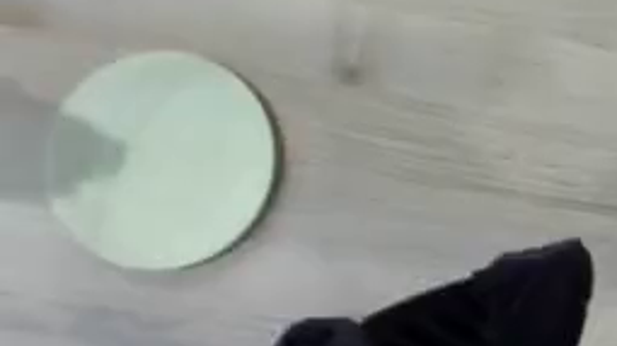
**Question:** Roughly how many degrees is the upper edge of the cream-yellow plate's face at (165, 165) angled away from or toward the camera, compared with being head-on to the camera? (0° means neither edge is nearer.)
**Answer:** Away by 7 deg

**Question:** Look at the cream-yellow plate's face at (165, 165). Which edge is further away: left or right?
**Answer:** Left

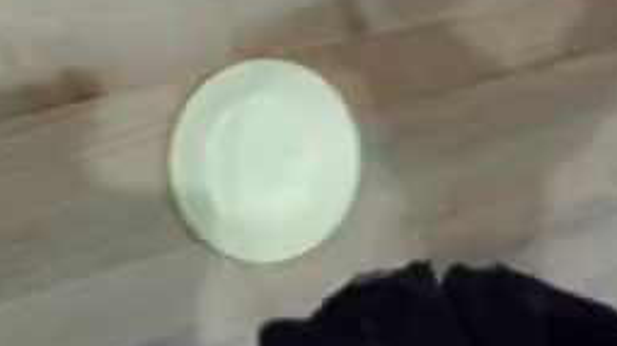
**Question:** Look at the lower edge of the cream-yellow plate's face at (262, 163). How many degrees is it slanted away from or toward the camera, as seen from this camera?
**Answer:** Away by 1 deg

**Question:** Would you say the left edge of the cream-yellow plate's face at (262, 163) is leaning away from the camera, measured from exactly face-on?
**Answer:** No

